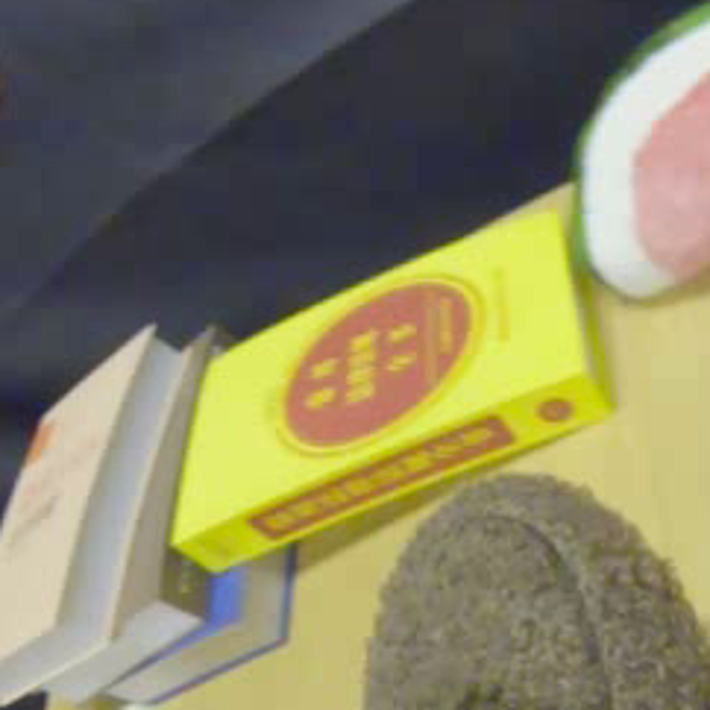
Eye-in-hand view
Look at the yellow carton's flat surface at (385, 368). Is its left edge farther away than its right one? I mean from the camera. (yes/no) Yes.
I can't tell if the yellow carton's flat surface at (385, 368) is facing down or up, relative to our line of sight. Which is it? Up.
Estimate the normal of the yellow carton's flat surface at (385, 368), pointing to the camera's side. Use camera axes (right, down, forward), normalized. x=-0.55, y=-0.62, z=-0.56
